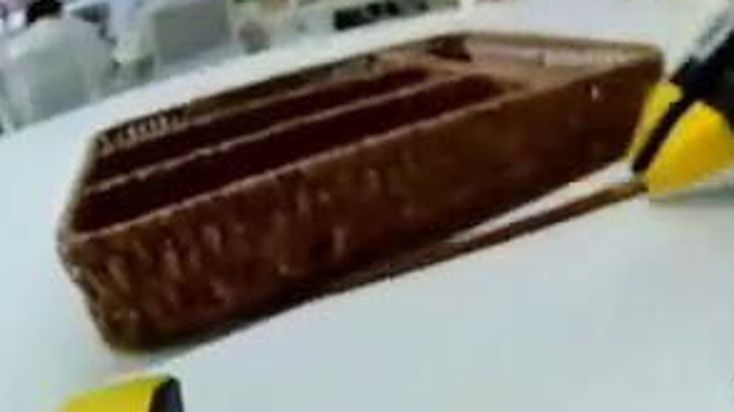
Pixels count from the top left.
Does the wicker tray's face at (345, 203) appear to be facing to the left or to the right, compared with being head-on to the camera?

Right.

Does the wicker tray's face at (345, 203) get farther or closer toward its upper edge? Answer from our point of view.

Closer.

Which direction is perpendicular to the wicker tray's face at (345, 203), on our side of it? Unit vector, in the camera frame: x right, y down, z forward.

(0.41, 0.27, -0.87)

